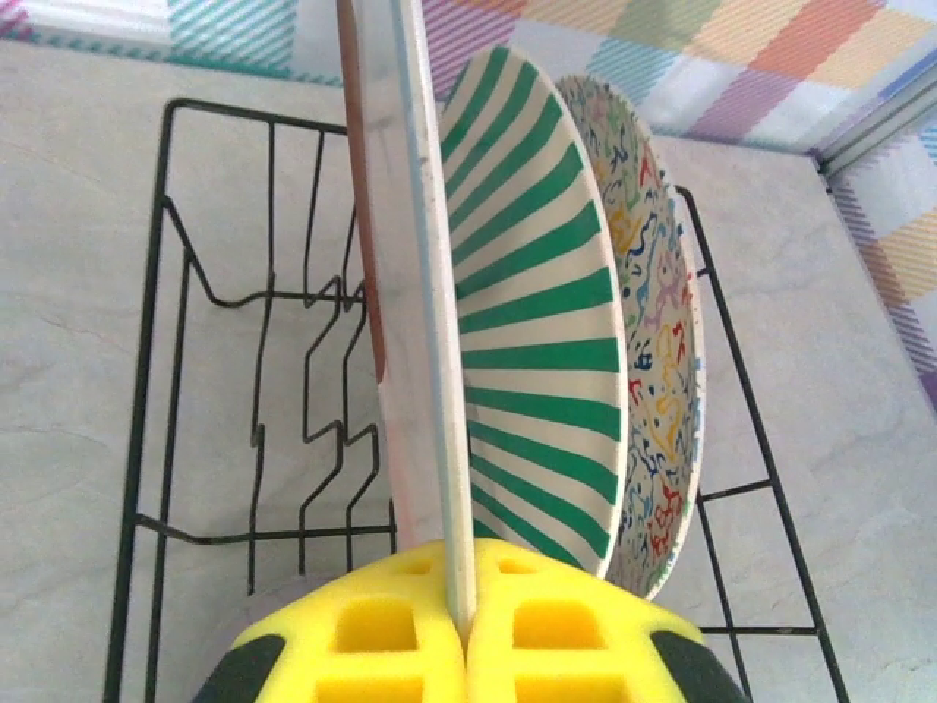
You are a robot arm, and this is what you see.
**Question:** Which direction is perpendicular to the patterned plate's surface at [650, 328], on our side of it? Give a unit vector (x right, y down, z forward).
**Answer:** [-0.99, 0.07, -0.12]

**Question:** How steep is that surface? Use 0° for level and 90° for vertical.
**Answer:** 73°

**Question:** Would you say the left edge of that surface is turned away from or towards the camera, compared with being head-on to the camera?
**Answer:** away from the camera

